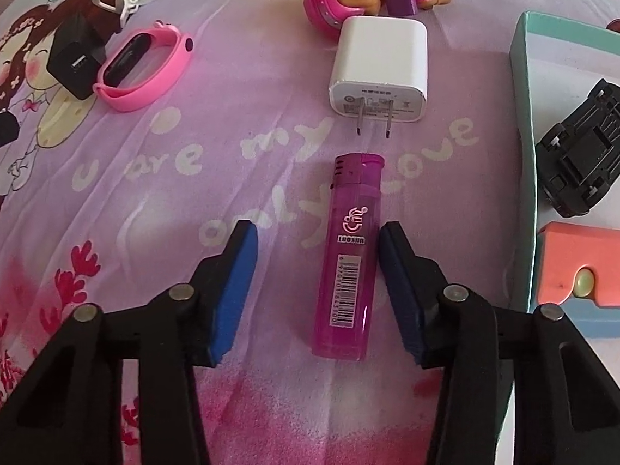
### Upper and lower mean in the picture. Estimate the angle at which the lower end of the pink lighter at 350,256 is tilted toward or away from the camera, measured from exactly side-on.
Toward the camera by 8 deg.

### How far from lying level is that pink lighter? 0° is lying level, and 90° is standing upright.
1 deg.

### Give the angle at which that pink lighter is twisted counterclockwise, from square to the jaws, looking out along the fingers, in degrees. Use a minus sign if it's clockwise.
-10

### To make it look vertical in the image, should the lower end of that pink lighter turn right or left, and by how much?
Turn it right by 7 deg.

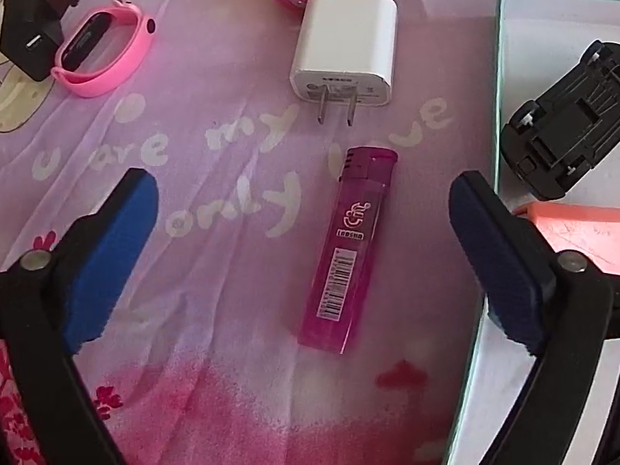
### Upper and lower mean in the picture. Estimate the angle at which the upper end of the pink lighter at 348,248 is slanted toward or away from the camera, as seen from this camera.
Away from the camera by 8 deg.

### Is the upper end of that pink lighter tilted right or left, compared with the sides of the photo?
Right.

